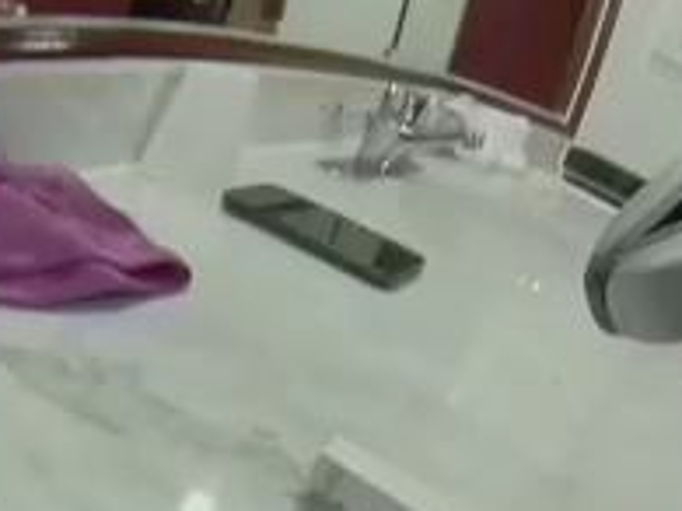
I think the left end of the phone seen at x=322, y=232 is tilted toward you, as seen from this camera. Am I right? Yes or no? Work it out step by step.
Ends: left x=228, y=190; right x=416, y=280
Axis, right to left (right, down, forward): x=-0.86, y=-0.44, z=0.27
Result: no
